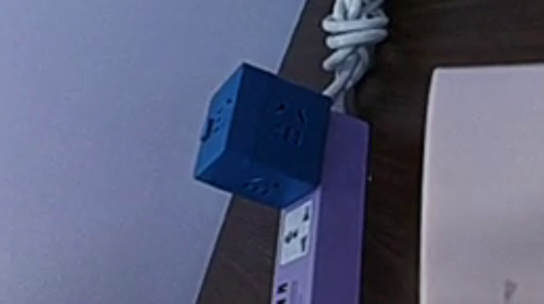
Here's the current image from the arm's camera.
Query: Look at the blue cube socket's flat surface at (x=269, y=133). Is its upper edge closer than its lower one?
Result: No
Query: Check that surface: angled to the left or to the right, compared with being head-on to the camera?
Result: Right
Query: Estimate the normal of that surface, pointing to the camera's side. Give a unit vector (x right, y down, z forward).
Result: x=0.41, y=-0.25, z=-0.88
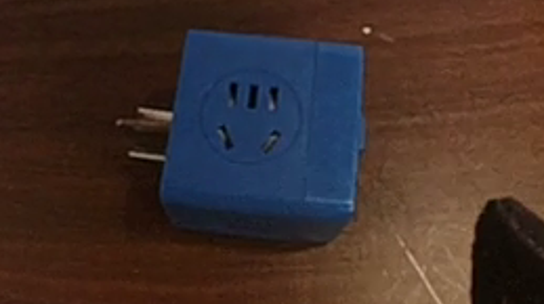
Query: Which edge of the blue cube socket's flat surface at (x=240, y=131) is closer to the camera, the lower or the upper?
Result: Lower
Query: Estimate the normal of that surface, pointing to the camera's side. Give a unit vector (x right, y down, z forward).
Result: x=0.01, y=-0.25, z=-0.97
